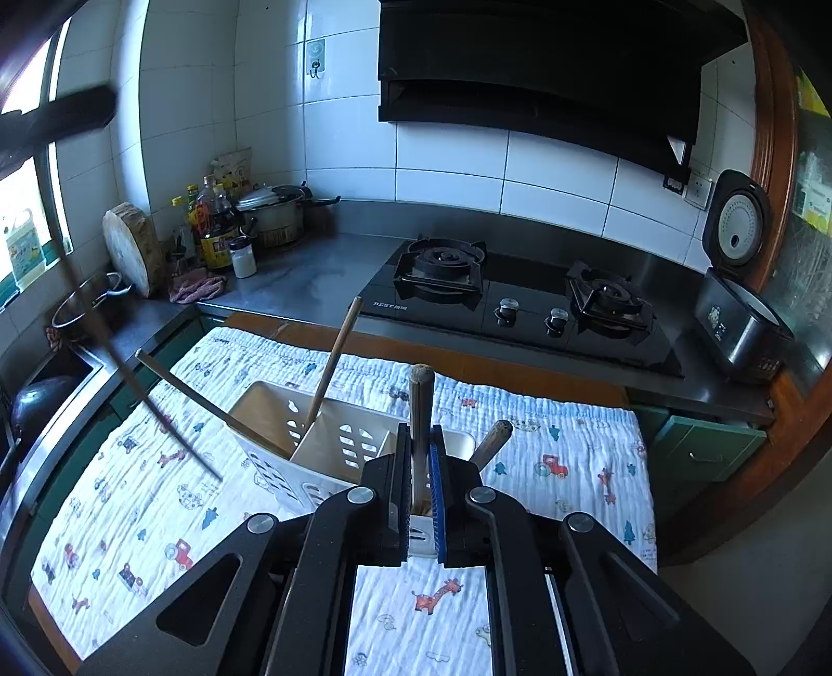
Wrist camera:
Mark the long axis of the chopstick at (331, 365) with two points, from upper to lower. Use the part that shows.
(359, 296) and (304, 434)
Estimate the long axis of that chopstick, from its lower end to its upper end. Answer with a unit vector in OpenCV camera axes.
(0.44, -0.83, -0.34)
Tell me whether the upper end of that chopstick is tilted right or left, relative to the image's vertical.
Right
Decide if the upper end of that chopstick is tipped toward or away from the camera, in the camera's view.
Toward
